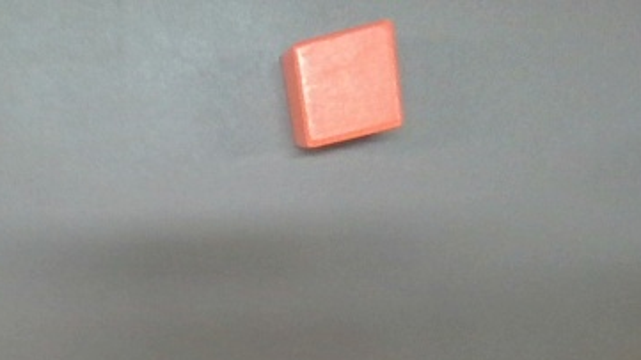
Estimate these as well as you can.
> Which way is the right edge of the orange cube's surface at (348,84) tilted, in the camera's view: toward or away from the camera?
away
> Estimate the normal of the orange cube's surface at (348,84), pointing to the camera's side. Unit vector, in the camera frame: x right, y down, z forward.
[0.14, 0.05, -0.99]
